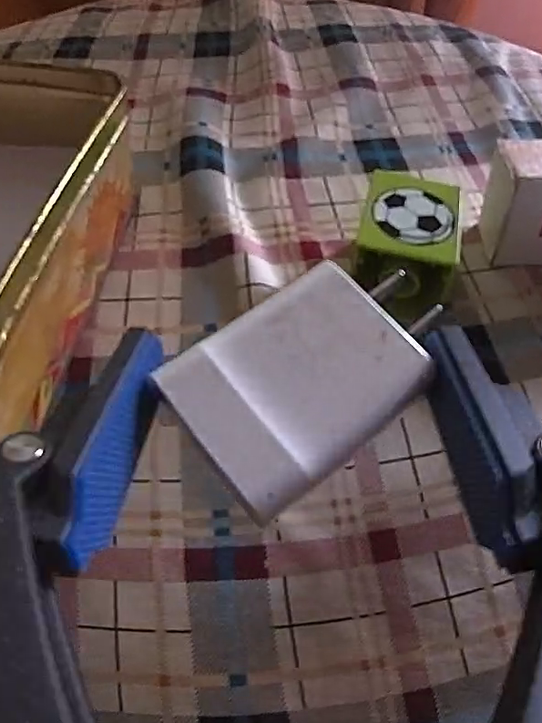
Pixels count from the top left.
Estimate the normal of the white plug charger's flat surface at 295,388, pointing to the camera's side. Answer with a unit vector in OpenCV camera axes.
x=0.06, y=-0.40, z=-0.91

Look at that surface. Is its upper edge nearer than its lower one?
no

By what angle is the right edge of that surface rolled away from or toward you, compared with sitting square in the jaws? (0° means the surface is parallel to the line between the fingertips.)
away by 4 deg

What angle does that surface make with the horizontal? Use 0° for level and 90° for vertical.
8 deg

